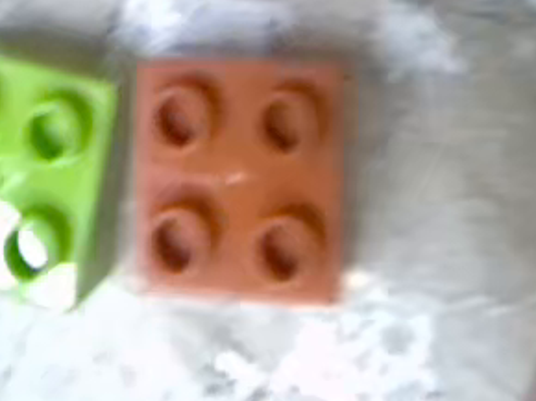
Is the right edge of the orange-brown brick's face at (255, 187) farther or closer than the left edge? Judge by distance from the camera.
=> closer
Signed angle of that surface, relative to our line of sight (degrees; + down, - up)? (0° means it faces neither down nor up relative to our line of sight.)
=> 9
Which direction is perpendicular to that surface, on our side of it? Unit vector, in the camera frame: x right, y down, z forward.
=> (-0.13, 0.16, -0.98)
